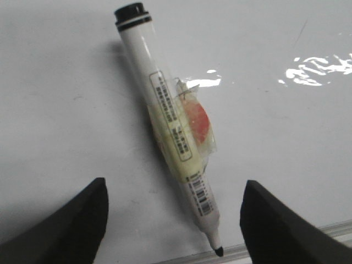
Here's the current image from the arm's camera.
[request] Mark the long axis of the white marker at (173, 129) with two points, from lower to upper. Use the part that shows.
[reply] (220, 256) and (127, 5)
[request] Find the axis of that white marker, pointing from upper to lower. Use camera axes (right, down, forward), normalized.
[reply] x=0.33, y=0.88, z=0.36
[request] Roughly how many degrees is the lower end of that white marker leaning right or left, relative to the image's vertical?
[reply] right by 20°
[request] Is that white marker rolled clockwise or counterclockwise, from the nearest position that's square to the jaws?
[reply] counterclockwise
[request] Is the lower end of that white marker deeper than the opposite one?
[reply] yes
